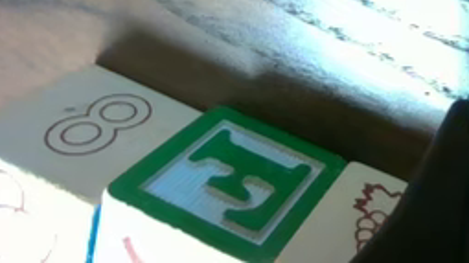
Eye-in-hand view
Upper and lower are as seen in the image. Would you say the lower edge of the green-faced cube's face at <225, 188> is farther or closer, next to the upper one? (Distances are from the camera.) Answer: closer
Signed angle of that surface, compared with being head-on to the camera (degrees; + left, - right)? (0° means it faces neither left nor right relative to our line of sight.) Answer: -5
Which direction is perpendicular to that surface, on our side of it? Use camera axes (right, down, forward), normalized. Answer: x=0.07, y=-0.78, z=-0.63
